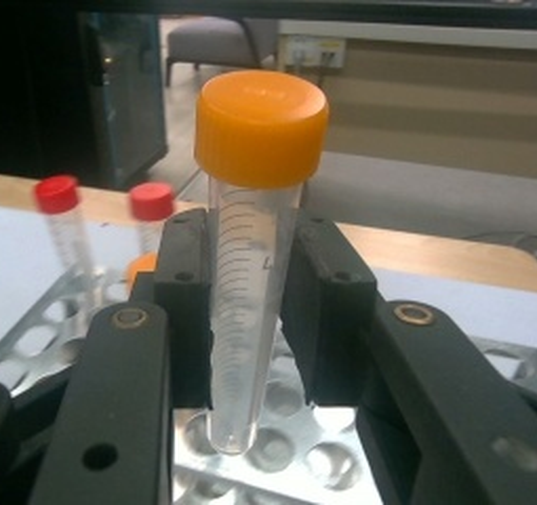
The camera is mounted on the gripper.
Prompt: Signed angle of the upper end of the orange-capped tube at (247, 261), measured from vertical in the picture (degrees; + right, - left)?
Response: 5

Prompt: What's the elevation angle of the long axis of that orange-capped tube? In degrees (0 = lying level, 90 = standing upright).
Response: 85°.

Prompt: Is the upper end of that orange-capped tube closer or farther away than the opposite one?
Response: Closer.

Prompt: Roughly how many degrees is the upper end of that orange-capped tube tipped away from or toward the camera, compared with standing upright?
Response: 5° toward.

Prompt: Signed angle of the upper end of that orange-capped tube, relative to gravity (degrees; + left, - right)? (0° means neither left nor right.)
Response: -2

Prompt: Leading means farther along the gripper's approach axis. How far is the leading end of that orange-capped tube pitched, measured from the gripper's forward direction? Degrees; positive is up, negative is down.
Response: -69

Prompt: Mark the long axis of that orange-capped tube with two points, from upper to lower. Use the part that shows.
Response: (263, 71) and (231, 454)

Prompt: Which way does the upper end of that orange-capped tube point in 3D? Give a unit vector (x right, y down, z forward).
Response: x=0.09, y=-0.78, z=-0.62

